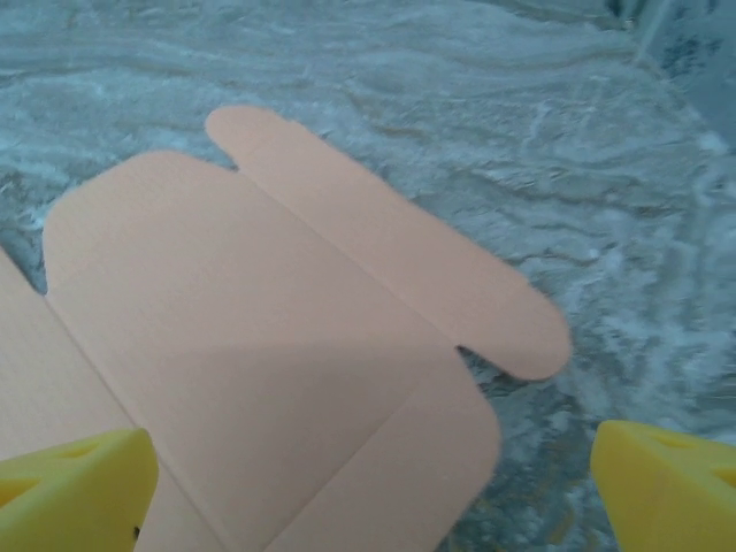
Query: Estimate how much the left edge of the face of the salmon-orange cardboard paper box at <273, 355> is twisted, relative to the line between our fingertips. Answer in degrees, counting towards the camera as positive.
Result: 2
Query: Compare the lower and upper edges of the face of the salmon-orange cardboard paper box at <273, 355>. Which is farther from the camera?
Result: Upper
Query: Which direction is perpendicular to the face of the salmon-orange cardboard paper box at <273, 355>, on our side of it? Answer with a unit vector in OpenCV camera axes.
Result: [0.02, -0.58, -0.81]
